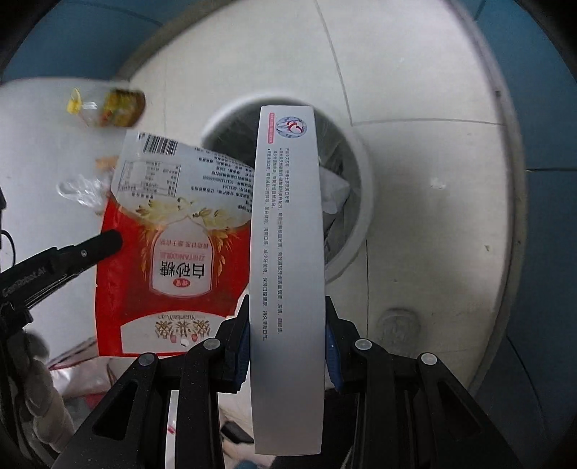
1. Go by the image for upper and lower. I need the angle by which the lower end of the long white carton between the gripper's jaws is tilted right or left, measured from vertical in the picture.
Left by 1°
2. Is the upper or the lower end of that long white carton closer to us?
Lower
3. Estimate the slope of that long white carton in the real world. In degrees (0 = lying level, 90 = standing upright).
31°
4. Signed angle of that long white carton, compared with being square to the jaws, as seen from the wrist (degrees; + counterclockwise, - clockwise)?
-1
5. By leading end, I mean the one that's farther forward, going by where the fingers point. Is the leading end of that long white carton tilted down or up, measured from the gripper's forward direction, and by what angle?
Up by 58°
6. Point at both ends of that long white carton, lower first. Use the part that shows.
(286, 454) and (290, 105)
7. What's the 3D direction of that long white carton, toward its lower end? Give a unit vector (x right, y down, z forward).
(-0.01, 0.94, -0.33)
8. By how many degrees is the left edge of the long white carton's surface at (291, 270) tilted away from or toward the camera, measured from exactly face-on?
Toward by 4°
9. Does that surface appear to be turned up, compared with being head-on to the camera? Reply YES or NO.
YES
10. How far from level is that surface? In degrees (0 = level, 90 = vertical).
41°
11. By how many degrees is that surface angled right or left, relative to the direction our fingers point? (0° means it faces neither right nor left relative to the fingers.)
Right by 4°
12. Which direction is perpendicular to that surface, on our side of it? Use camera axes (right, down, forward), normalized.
(0.06, -0.33, -0.94)
